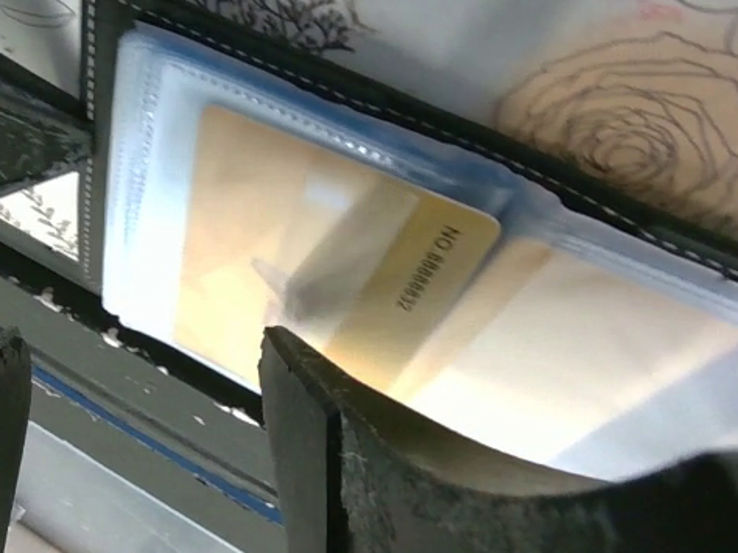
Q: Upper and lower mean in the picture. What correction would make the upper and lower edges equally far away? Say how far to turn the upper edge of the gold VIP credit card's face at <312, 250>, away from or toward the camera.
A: Turn it away from the camera by 45°.
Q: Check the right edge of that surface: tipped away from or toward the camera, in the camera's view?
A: Toward.
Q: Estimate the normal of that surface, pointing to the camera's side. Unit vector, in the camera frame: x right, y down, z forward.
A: x=-0.31, y=0.68, z=-0.66
